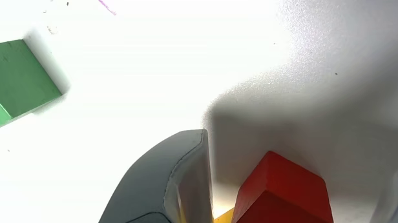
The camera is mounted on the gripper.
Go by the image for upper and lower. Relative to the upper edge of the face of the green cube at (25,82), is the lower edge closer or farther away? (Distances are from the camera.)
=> closer
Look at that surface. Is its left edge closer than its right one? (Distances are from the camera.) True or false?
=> true
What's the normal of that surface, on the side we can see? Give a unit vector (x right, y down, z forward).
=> [0.85, -0.27, -0.45]
